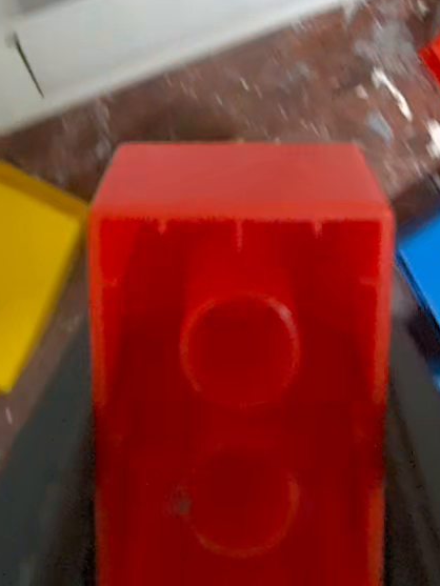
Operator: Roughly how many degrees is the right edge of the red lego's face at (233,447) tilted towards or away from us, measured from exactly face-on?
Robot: Towards by 1 degree.
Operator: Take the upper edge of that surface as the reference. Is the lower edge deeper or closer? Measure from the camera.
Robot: Deeper.
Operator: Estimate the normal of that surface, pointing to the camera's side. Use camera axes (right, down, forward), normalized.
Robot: (-0.03, 0.44, -0.90)
